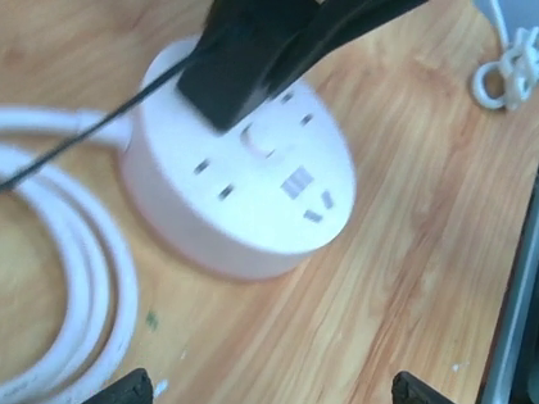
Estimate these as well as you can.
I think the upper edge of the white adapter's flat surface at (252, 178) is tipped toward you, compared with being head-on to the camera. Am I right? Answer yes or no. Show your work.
Normal (right, down, forward): x=0.48, y=-0.45, z=-0.75
Result: No.
